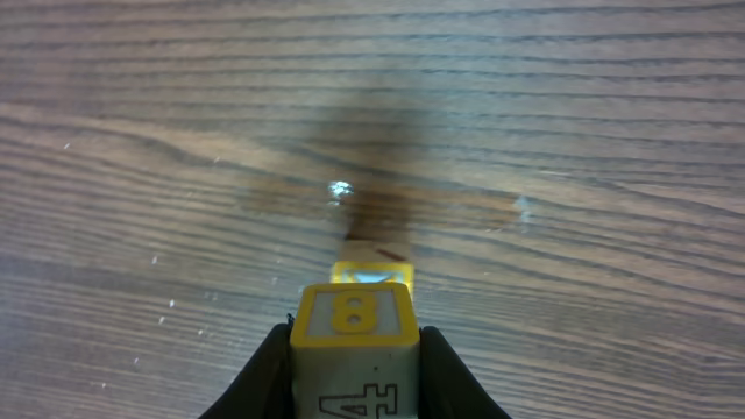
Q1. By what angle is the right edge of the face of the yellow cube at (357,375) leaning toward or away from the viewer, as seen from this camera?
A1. 1° away

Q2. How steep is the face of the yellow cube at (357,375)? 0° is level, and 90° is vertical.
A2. 9°

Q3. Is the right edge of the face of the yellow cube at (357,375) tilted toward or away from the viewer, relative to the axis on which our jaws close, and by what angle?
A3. 2° away

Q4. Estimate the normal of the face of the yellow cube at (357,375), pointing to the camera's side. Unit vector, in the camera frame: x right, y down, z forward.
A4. (0.04, 0.05, -1.00)

